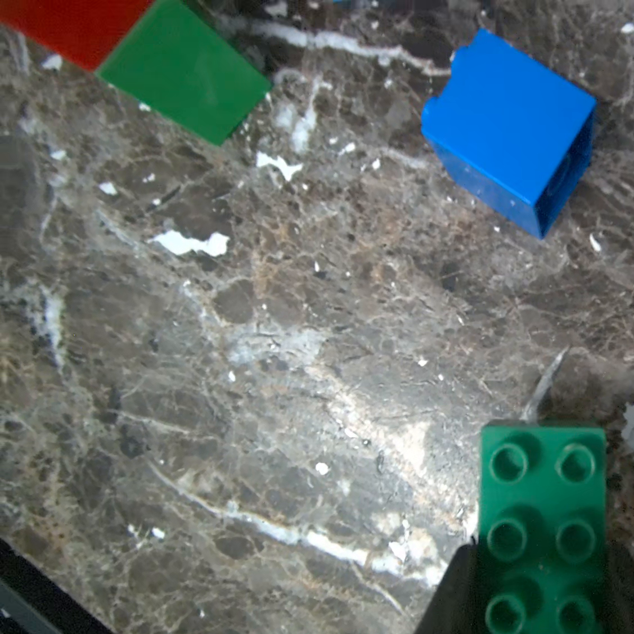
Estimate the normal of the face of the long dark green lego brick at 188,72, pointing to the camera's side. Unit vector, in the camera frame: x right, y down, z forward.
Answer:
x=0.53, y=0.72, z=-0.45
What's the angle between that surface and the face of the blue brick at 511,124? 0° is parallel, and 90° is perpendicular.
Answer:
89°
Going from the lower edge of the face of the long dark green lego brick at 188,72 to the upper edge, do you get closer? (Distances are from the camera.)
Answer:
yes
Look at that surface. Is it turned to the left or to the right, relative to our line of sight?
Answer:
right
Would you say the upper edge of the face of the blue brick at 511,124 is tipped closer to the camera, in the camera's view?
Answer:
no
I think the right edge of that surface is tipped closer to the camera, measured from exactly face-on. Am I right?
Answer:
yes
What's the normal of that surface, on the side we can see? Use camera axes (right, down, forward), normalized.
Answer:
x=-0.57, y=-0.07, z=-0.82
